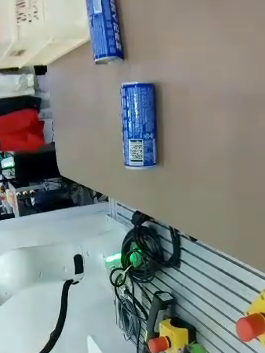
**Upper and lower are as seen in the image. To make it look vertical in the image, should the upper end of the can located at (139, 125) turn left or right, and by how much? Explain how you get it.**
Ends: upper (137, 82); lower (140, 168)
Result: turn it right by 2 degrees

